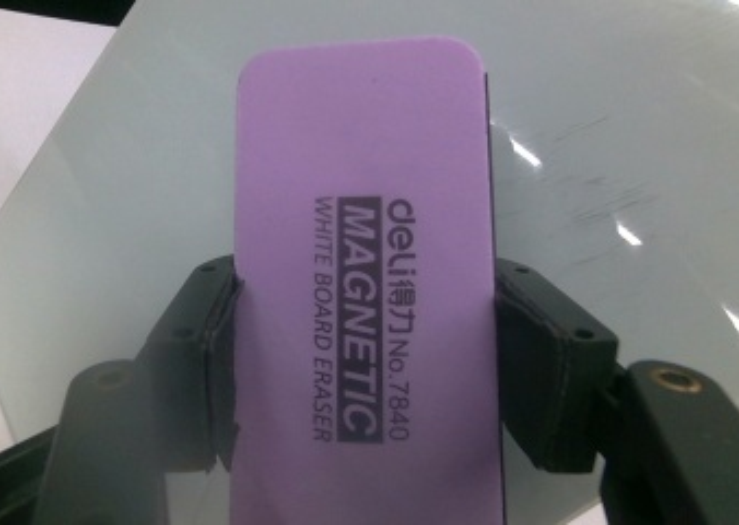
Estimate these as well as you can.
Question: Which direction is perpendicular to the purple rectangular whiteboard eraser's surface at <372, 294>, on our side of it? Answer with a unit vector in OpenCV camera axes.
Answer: [-0.05, -0.06, -1.00]

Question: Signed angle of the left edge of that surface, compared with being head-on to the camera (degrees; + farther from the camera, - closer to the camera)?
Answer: 3

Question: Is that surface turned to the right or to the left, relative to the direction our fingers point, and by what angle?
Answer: 10 degrees left.

